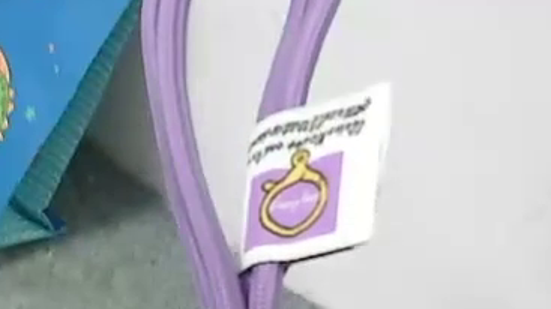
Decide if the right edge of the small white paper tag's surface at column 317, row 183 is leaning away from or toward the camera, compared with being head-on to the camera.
Toward the camera.
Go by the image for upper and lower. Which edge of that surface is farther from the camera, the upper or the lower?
The upper edge.
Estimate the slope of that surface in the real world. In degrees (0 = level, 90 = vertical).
52 degrees.
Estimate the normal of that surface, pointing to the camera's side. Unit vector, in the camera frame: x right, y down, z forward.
(-0.53, -0.33, -0.78)
